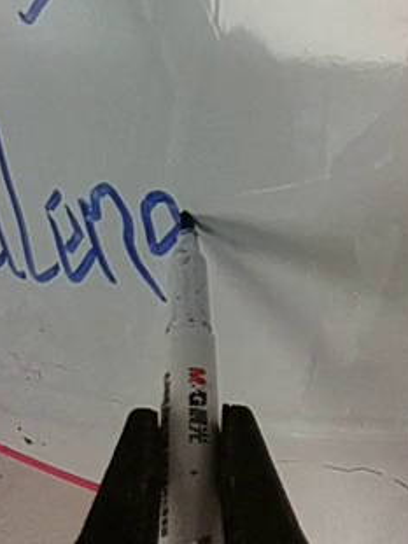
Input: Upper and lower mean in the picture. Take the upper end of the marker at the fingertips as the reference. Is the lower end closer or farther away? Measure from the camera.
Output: closer
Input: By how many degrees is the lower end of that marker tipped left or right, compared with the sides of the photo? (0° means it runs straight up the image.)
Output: 1° right
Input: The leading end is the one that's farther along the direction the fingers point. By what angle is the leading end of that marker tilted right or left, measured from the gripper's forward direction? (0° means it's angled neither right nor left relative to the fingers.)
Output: 1° left
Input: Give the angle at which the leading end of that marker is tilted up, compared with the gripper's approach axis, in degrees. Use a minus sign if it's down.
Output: -1
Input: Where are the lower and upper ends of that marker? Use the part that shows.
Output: (192,543) and (188,212)
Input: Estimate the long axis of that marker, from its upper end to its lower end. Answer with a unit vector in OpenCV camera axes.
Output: [0.03, 0.63, -0.77]
